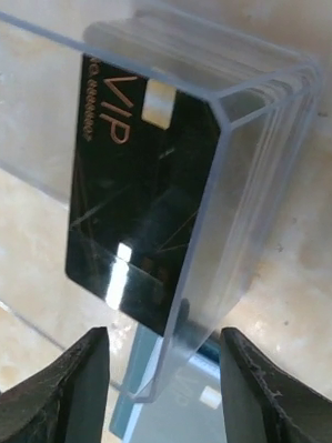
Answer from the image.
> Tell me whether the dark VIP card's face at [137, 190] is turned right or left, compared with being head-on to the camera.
left
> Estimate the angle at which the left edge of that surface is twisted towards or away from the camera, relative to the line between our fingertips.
33° away
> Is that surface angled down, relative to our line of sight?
yes
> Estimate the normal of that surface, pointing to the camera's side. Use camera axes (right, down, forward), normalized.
x=-0.56, y=0.35, z=-0.75
